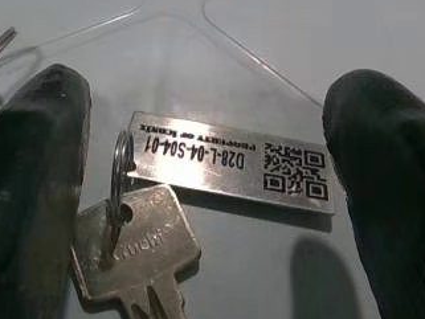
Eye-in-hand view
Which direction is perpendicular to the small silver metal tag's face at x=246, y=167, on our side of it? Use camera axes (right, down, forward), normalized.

[0.14, -0.57, -0.81]

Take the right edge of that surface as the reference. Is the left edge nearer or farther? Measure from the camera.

Nearer

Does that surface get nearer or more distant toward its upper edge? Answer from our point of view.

More distant

